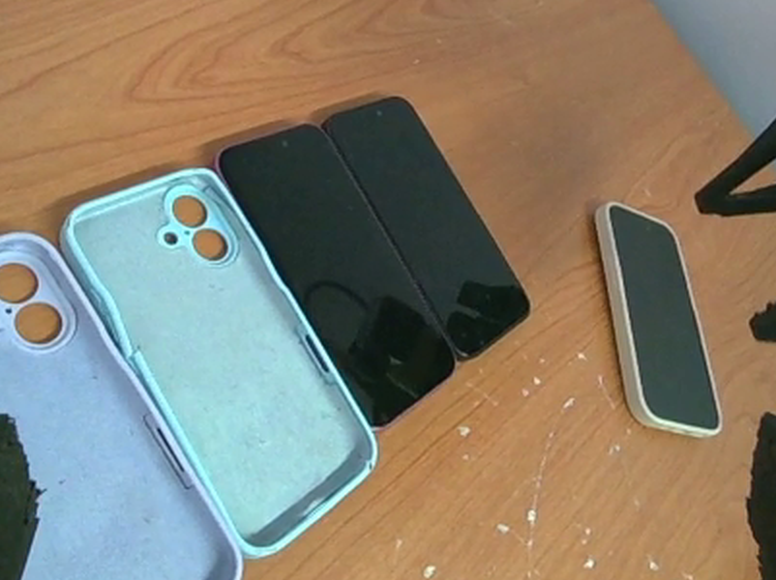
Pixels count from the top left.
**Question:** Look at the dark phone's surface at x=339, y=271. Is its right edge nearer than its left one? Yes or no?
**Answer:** No.

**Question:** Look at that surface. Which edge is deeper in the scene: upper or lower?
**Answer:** Upper.

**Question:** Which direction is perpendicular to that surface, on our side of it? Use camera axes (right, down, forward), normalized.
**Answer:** (0.57, -0.35, -0.74)

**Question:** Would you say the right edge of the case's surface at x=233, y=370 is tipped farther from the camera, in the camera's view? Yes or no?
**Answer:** Yes.

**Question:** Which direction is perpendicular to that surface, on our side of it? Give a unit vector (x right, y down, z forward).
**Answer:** (0.55, -0.36, -0.75)

